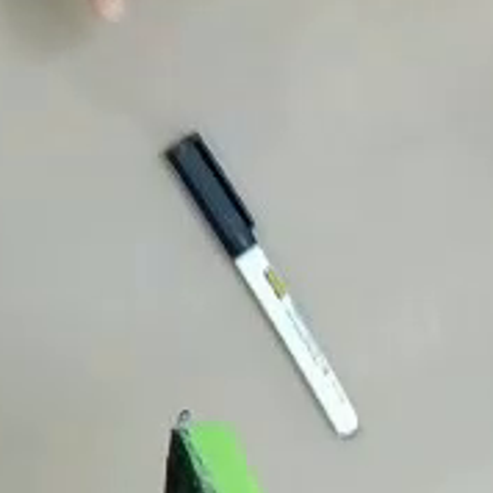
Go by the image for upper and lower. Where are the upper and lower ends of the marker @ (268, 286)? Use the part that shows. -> (179, 140) and (351, 435)
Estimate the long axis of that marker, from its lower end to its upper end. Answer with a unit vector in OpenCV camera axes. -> x=-0.51, y=-0.84, z=-0.19
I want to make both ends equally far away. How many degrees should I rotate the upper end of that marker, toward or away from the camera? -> Turn it 14° away from the camera
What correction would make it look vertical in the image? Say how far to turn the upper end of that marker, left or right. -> Turn it 30° right
